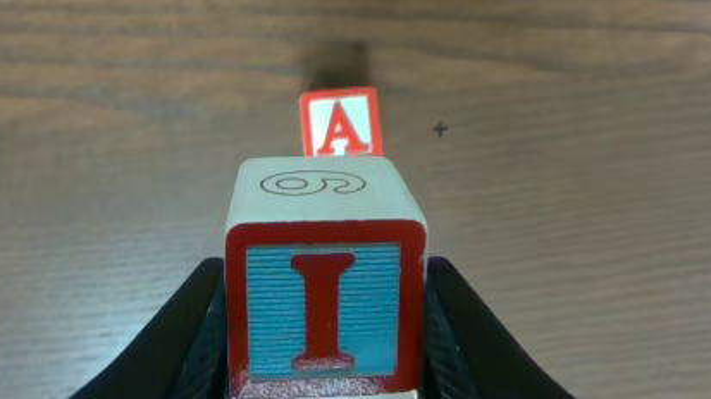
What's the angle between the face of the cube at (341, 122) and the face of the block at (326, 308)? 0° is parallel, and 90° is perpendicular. 14 deg
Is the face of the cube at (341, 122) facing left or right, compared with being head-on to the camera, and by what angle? Right by 2 deg
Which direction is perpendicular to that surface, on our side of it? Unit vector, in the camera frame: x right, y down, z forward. (0.06, 0.10, -0.99)
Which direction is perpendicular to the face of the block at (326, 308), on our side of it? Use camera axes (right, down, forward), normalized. (0.13, 0.32, -0.94)
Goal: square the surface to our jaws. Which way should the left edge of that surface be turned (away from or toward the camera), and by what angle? Turn it away from the camera by 4 deg
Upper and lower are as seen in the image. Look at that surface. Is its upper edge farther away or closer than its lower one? Closer
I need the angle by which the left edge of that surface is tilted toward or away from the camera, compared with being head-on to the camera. Toward by 6 deg
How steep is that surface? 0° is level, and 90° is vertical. 14 deg
